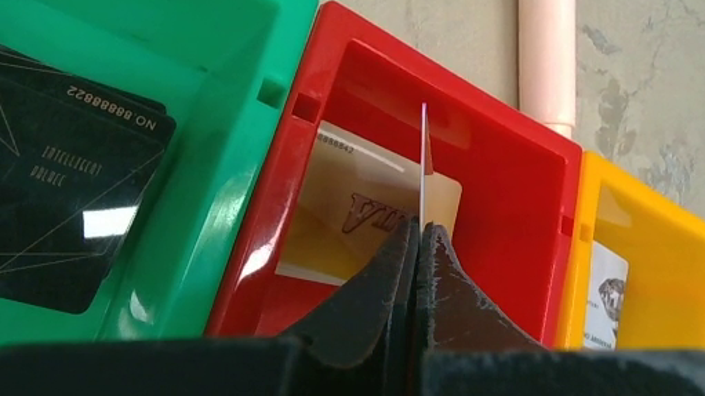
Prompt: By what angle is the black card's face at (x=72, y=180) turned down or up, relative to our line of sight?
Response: Up by 6°

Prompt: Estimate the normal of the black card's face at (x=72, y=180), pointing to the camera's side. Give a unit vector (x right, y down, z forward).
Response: x=0.47, y=-0.07, z=-0.88

